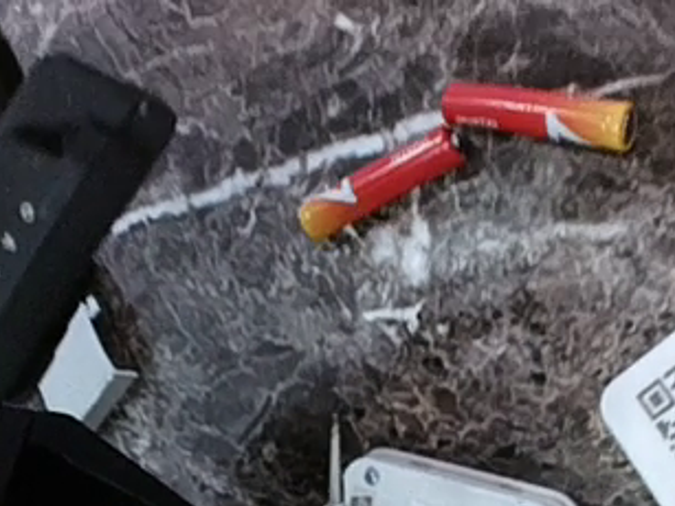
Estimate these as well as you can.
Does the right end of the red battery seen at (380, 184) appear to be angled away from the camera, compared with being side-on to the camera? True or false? false
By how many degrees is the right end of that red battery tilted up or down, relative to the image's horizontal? 29 degrees up
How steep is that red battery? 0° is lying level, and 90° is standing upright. 2 degrees
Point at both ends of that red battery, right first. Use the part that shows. (459, 141) and (303, 228)
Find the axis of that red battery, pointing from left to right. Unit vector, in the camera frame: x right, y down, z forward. x=0.77, y=-0.43, z=-0.47
